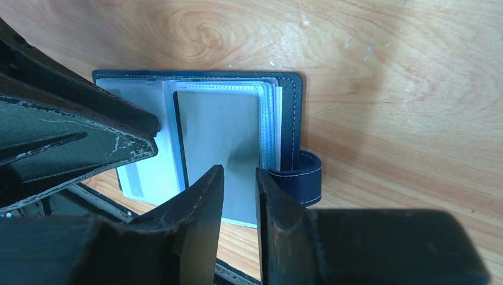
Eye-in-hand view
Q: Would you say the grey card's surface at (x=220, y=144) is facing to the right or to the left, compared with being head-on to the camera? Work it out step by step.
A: Normal (right, down, forward): x=-0.35, y=0.37, z=-0.86
Result: Left
